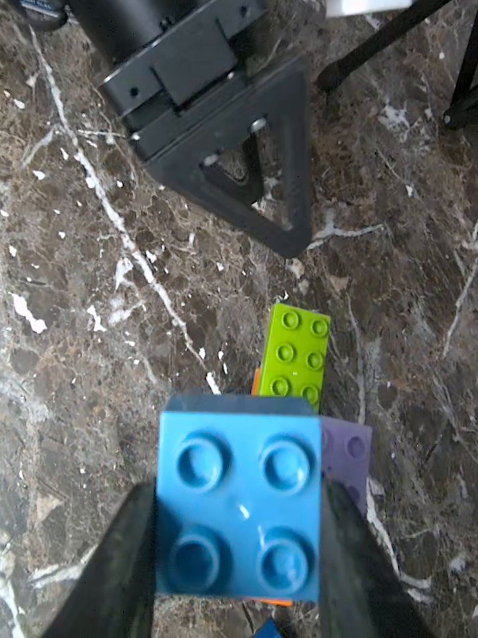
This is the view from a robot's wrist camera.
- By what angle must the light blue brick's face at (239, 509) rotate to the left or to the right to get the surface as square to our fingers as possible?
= Turn it 5° to the left.
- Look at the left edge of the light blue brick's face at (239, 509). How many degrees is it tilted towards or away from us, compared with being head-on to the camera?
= 5° towards us.
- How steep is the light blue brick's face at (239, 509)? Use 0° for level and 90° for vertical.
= 7°.
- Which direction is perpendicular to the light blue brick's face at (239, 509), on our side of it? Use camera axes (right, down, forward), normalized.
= x=0.08, y=-0.07, z=-0.99
